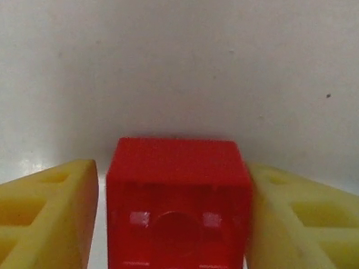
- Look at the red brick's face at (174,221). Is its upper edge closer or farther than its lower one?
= Closer
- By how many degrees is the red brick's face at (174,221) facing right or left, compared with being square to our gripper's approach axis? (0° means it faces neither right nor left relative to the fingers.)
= Left by 1 degree
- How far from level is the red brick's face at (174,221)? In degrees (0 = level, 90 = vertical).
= 2 degrees
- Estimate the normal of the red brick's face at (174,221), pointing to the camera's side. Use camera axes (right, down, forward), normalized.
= x=0.01, y=0.40, z=-0.92
